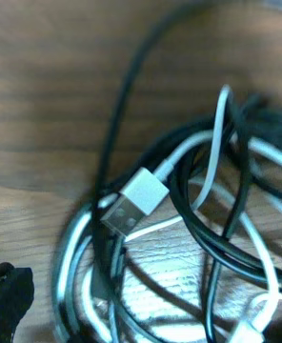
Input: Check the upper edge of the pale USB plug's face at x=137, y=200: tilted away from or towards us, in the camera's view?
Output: towards us
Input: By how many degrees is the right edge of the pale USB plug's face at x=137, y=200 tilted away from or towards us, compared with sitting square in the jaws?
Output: 1° towards us
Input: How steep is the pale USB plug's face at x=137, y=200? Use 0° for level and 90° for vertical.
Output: 6°
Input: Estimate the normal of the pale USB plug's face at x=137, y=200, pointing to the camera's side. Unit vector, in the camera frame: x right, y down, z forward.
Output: x=-0.07, y=0.13, z=-0.99
